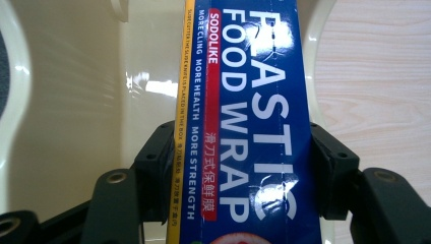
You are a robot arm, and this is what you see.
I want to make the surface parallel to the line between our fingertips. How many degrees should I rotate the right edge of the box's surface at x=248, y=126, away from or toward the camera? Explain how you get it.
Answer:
Normal (right, down, forward): x=0.05, y=-0.31, z=-0.95
Line between the fingertips: x=1.00, y=0.00, z=0.00
Result: turn it 3 degrees toward the camera
